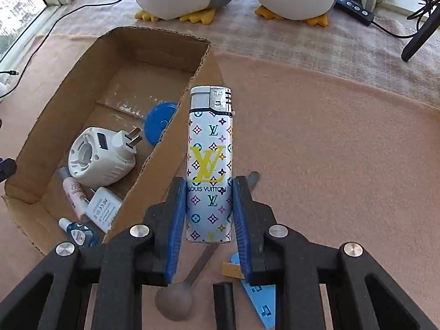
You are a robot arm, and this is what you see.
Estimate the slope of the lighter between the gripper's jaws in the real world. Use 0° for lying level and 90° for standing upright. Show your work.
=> Ends: lower (209, 242); upper (210, 86)
Axis, upper to lower (right, down, forward): (0.01, 0.99, -0.15)
Up: (-0.20, -0.33, -0.92)
Result: 10°.
